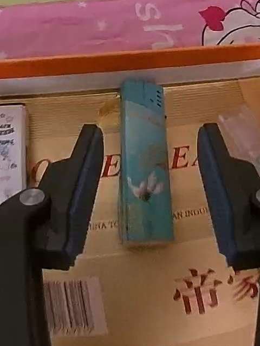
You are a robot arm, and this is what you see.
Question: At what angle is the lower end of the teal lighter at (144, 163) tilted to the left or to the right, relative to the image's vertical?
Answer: 0 degrees

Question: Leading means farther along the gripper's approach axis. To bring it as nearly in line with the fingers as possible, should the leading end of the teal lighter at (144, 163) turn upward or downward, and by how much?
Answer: turn it 37 degrees down

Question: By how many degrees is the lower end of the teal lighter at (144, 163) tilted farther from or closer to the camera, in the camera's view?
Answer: 19 degrees closer

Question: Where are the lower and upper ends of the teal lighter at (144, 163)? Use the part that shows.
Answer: (145, 245) and (143, 79)

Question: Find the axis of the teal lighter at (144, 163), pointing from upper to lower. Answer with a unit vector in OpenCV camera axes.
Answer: [-0.01, 0.96, -0.28]

